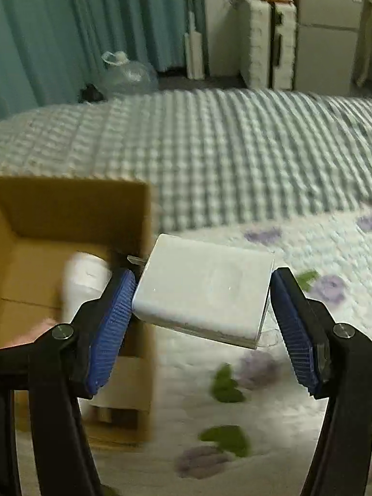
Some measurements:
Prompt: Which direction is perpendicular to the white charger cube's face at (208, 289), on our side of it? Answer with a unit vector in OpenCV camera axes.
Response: x=-0.15, y=-0.48, z=-0.86

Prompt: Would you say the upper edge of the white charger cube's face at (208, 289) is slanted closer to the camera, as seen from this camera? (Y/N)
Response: N

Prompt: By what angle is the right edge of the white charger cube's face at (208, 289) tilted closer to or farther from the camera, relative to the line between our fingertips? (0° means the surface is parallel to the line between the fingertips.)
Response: closer to the camera by 7 degrees

